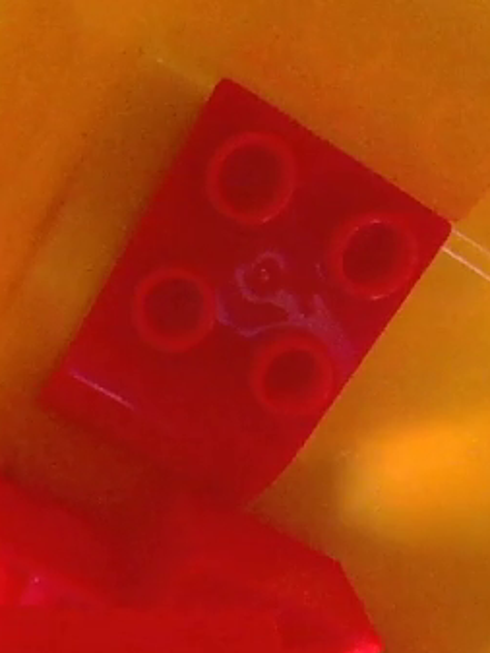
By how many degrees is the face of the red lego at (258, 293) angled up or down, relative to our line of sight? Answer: 6° down
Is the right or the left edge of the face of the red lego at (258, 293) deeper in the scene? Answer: Right
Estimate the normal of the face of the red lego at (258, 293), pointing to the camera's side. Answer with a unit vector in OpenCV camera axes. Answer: x=0.13, y=0.15, z=-0.98
